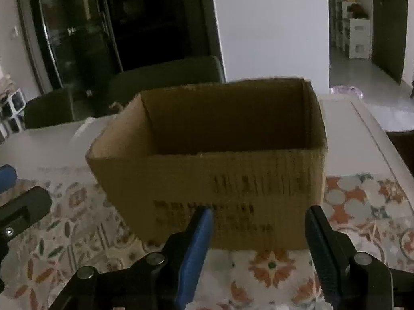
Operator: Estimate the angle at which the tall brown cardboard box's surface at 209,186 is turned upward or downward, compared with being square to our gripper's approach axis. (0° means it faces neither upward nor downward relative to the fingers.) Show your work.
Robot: Normal (right, down, forward): (-0.23, 0.64, -0.73)
Fingers: (0.20, -0.29, 0.93)
Result: 23° downward.
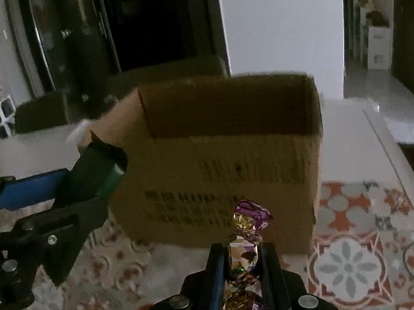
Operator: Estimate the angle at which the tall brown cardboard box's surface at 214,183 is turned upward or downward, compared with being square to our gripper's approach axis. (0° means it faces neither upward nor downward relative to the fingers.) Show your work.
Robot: Normal (right, down, forward): (-0.27, 0.60, -0.75)
Fingers: (0.13, -0.17, 0.98)
Result: 28° downward.
